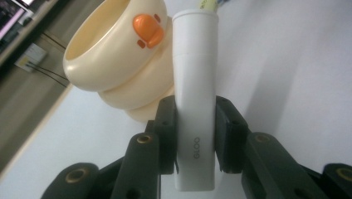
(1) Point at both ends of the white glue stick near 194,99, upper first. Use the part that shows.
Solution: 195,8 and 193,191
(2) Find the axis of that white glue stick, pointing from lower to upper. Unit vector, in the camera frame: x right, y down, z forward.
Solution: (0.00, -1.00, -0.04)
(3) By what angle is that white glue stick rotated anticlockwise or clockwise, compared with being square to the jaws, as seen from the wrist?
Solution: 0°.
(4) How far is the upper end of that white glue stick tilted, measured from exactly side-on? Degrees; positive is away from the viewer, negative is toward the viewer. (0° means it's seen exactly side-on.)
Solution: -3
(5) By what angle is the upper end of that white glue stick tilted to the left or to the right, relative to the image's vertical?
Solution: 0°.
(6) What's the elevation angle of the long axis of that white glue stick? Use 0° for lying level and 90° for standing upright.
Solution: 31°.
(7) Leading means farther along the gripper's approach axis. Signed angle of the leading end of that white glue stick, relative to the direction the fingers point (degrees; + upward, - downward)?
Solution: 75
